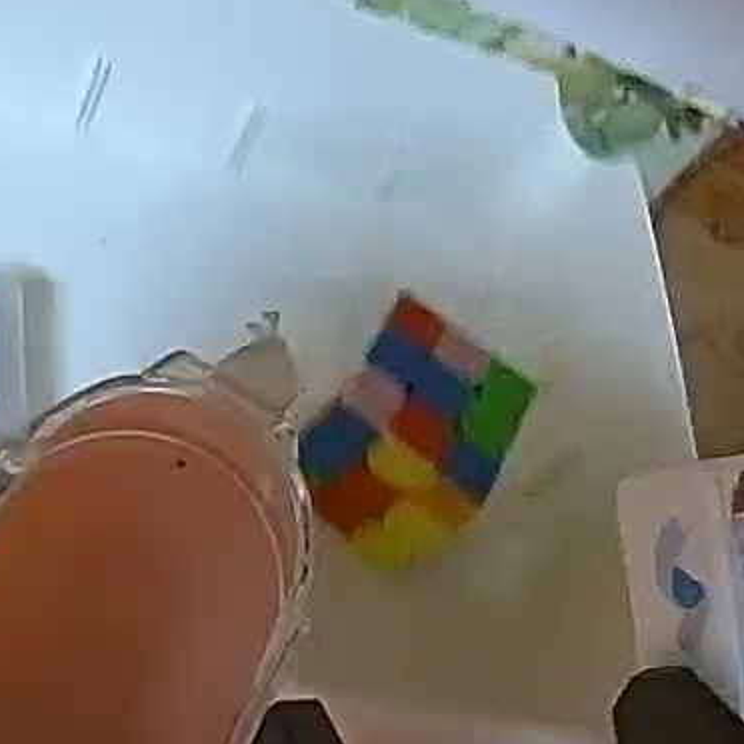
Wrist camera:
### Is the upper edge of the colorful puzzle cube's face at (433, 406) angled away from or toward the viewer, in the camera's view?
Away

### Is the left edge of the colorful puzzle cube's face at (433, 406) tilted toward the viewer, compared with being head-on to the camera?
Yes

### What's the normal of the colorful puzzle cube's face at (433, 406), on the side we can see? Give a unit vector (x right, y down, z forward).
x=0.44, y=-0.52, z=-0.74

